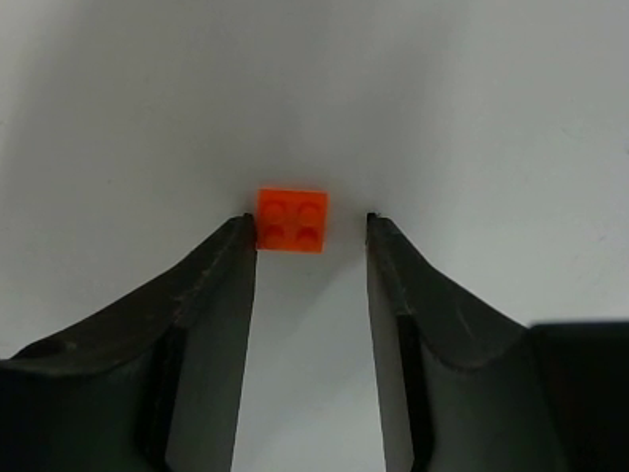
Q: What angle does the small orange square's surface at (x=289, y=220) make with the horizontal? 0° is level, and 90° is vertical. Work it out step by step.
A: Normal (right, down, forward): (-0.03, 0.52, -0.86)
Up: (-0.01, 0.64, -0.77)
Result: 8 deg
